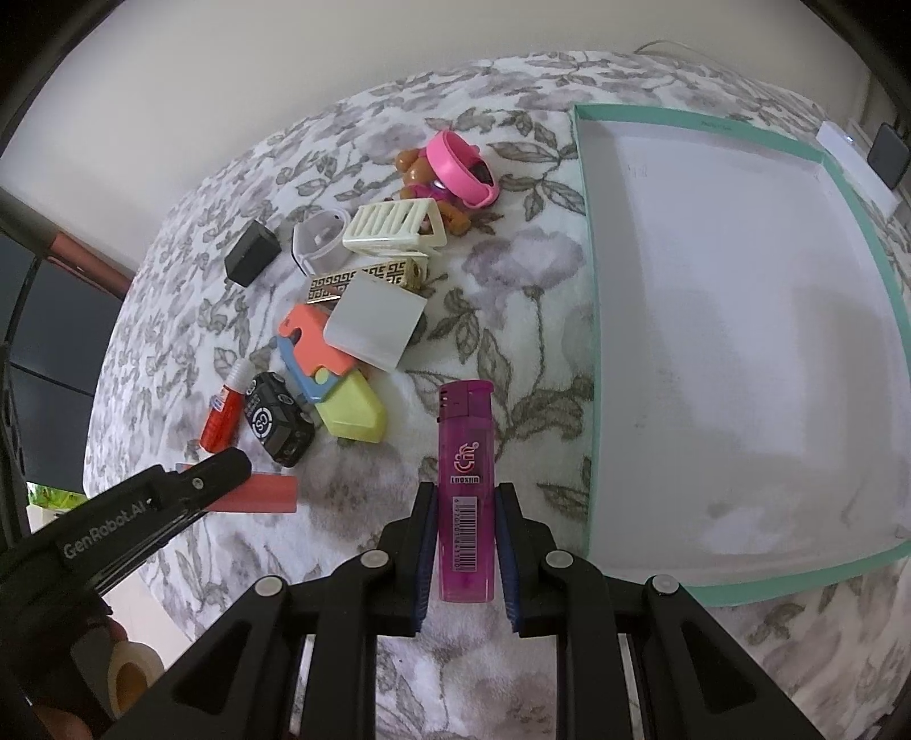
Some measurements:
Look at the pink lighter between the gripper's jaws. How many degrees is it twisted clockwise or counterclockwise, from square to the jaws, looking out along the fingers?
0 degrees
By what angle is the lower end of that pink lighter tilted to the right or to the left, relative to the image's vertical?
0 degrees
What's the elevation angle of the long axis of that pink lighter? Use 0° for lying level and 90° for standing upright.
4 degrees
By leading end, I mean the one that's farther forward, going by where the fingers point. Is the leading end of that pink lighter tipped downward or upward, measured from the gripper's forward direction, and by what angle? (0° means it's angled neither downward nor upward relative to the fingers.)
55 degrees upward
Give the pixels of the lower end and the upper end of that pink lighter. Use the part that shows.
(466,602) and (465,380)
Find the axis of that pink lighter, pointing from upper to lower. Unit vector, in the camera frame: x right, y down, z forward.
x=0.00, y=0.91, z=-0.42
